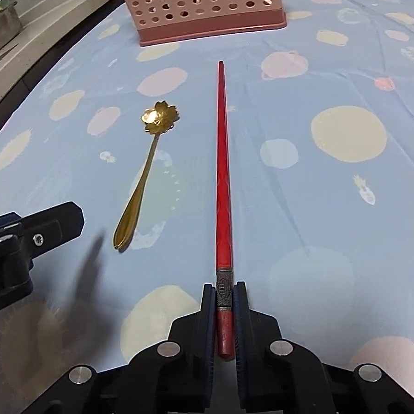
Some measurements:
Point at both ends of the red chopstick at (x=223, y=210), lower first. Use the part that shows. (x=225, y=360) and (x=221, y=61)
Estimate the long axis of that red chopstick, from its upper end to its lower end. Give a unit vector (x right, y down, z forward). x=-0.02, y=0.81, z=-0.59
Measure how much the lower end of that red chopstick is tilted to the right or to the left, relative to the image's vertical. to the right by 1 degree
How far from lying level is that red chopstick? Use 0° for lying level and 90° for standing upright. 3 degrees
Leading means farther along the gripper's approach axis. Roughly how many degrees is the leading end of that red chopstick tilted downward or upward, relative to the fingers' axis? upward by 42 degrees
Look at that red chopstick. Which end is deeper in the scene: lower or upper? the upper end
